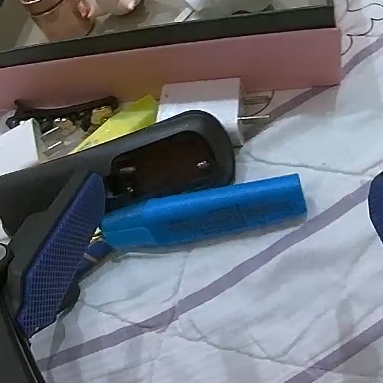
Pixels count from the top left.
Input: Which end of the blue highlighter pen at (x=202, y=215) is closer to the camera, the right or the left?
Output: right
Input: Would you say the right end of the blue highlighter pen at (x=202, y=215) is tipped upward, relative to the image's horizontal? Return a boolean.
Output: true
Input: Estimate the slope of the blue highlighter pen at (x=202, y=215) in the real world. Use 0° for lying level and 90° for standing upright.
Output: 0 degrees
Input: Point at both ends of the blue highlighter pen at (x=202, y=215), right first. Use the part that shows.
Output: (x=303, y=192) and (x=101, y=232)
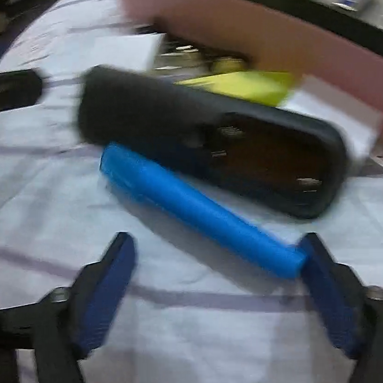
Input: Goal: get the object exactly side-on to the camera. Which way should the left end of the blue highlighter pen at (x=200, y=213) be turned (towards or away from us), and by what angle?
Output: turn it 20 degrees towards us
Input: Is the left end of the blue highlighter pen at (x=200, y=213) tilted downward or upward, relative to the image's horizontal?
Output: up
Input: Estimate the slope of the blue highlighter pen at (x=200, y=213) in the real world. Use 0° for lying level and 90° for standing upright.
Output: 0 degrees
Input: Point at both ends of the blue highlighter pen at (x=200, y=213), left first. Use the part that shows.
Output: (x=103, y=150) and (x=300, y=271)
